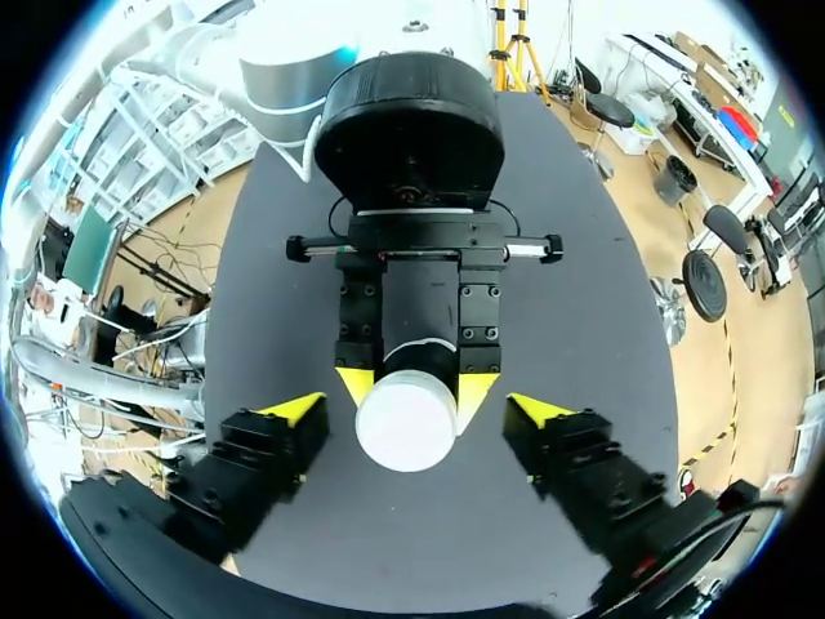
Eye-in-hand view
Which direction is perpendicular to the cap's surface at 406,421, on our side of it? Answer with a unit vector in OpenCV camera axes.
x=-0.10, y=-0.16, z=-0.98
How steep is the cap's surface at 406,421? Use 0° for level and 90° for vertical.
9 degrees.
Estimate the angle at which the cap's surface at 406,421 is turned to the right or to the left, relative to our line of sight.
To the left by 7 degrees.
